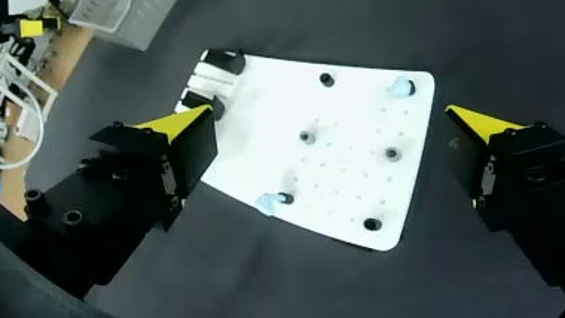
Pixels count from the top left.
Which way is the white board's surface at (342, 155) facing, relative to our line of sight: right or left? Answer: Left.
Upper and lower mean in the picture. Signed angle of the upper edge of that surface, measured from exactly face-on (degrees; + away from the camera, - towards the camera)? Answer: 14
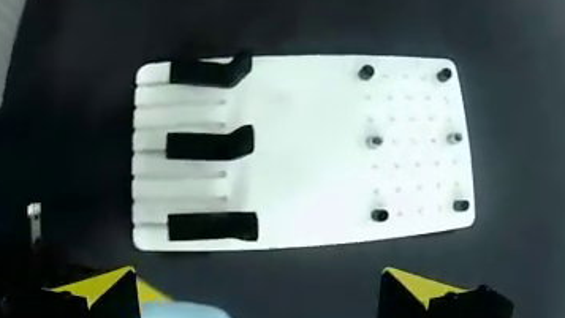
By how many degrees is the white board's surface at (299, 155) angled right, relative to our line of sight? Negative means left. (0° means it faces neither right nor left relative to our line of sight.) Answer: 6
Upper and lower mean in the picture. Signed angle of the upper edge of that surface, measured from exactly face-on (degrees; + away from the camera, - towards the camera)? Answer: 9
